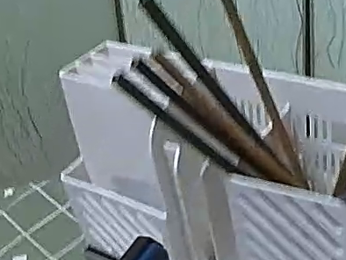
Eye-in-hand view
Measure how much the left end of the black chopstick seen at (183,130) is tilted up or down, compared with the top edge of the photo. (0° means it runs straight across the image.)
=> up by 38 deg
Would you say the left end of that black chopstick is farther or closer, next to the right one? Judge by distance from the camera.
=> closer
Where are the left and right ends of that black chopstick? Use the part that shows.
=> (114,76) and (253,183)
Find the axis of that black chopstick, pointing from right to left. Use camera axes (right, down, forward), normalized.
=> x=-0.73, y=-0.54, z=-0.41
